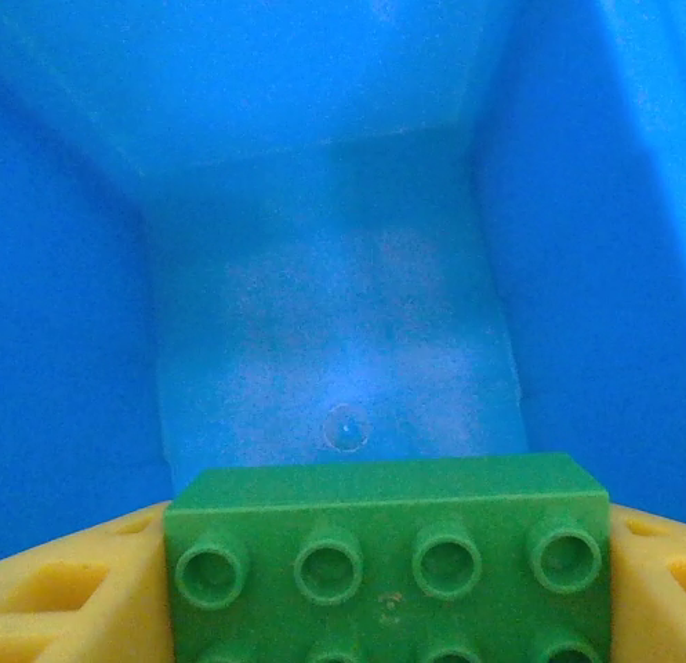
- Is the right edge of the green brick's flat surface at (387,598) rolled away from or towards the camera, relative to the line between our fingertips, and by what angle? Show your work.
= Normal (right, down, forward): (-0.08, 0.06, -0.99)
Line between the fingertips: (1.00, 0.00, -0.08)
Result: 0 deg
